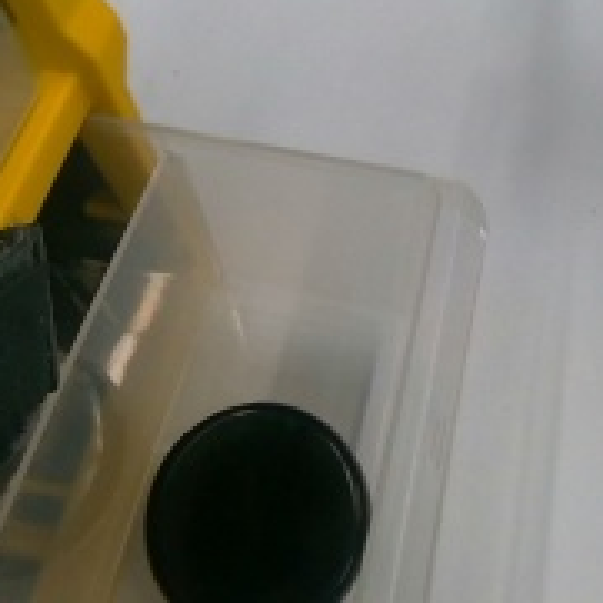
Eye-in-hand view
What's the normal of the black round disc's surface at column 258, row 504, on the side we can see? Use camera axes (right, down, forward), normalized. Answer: [-0.09, -0.35, -0.93]
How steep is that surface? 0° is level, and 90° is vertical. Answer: 4°
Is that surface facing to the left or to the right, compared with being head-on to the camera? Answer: left
